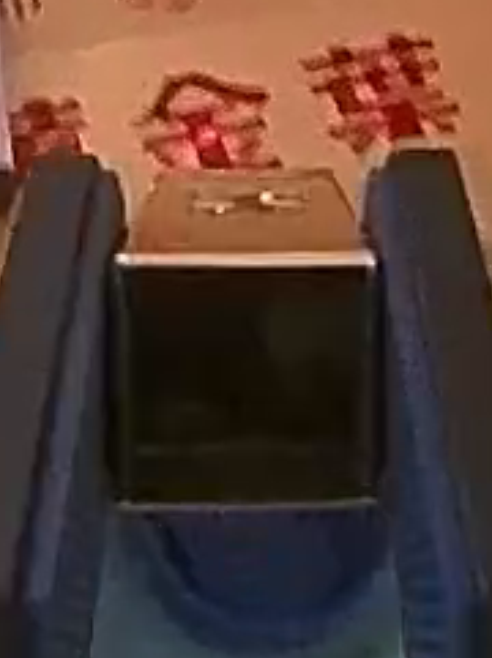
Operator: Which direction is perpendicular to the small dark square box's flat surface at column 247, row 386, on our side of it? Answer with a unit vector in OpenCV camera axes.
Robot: [0.05, 0.29, -0.96]
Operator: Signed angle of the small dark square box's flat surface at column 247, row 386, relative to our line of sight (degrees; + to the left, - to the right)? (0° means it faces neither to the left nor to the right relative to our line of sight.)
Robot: -3
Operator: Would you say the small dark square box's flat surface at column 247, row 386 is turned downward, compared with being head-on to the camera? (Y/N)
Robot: Y
